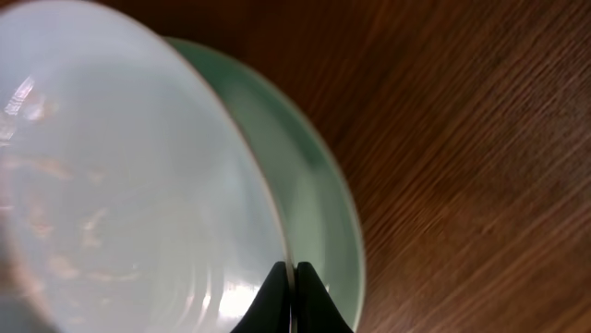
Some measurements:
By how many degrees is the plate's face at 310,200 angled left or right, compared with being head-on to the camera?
6° left
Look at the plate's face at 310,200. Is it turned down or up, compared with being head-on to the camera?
down
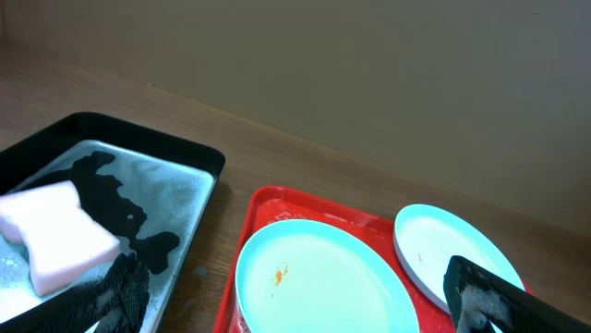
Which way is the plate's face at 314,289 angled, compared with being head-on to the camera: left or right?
right
